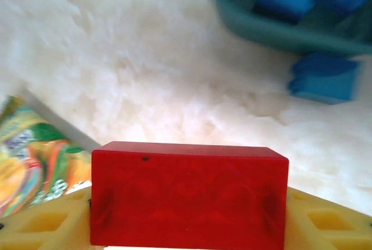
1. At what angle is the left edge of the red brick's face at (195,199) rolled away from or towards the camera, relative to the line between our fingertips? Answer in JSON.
{"direction": "away", "degrees": 2}
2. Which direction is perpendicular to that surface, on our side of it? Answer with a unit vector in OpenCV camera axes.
[-0.03, 0.06, -1.00]
